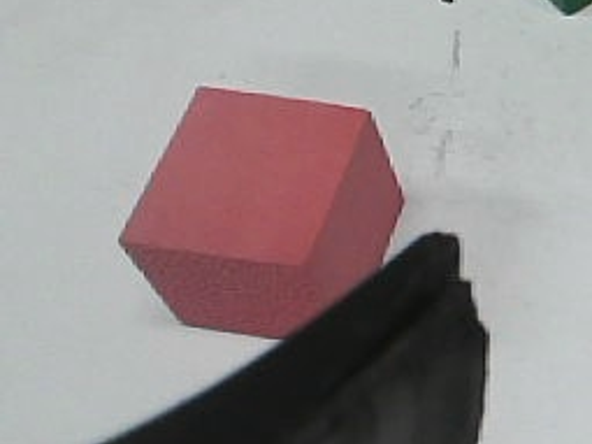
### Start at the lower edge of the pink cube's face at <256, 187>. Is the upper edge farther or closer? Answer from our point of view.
Farther

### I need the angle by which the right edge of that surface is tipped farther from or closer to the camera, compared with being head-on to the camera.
18 deg closer

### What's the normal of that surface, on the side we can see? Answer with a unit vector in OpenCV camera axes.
[-0.24, -0.50, -0.83]

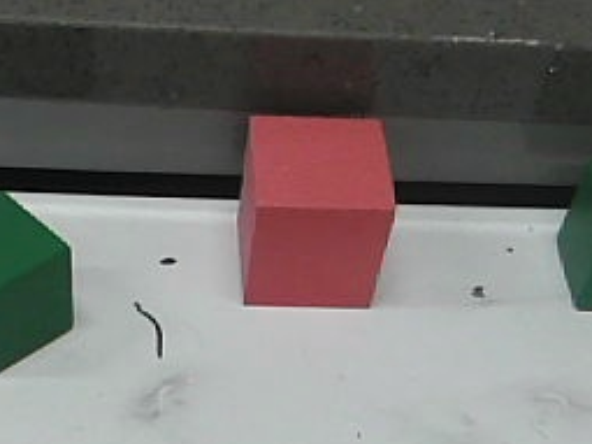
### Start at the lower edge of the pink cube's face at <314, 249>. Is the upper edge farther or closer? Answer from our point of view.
Closer

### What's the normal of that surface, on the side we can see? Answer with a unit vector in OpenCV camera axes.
[0.06, 0.69, -0.72]

